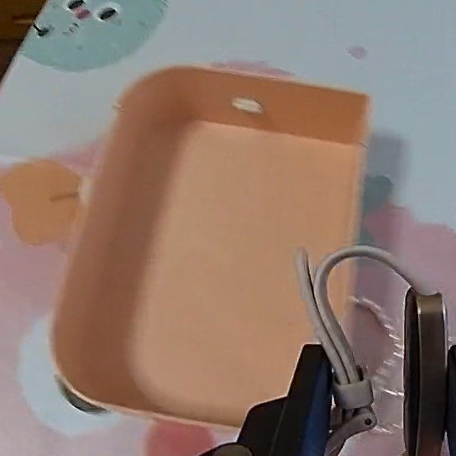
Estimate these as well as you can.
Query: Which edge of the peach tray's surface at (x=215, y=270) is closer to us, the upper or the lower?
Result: lower
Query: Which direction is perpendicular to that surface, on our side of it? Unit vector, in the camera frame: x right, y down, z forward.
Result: (-0.03, -0.42, -0.90)
